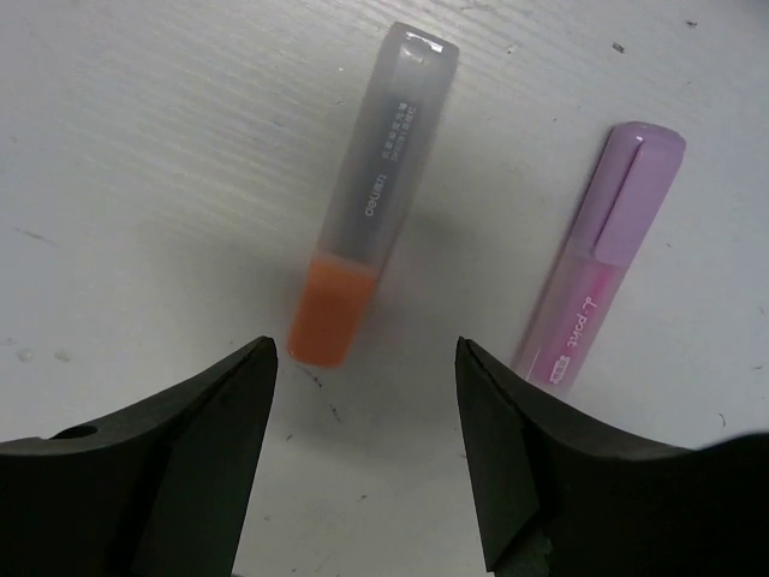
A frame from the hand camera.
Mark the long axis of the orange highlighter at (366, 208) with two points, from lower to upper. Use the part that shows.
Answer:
(312, 365) and (426, 33)
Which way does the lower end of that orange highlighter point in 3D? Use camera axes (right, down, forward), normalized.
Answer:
x=-0.34, y=0.90, z=0.27
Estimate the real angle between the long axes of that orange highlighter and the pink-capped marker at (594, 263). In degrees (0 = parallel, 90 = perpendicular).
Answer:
15°.
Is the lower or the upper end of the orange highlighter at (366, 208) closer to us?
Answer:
Upper.
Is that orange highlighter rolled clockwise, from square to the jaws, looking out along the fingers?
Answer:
Yep.
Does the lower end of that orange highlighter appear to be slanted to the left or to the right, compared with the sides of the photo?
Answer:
Left.
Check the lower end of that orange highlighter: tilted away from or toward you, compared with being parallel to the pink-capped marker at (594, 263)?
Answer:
Toward.
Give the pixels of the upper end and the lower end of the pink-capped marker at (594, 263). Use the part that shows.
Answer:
(658, 126) and (537, 385)
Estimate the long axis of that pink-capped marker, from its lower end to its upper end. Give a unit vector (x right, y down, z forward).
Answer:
x=0.19, y=-0.85, z=-0.49
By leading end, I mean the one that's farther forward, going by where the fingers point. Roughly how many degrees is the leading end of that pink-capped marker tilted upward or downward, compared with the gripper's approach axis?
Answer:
70° up.
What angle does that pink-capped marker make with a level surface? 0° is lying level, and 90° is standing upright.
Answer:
4°.
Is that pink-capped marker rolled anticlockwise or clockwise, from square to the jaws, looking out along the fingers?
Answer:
Clockwise.
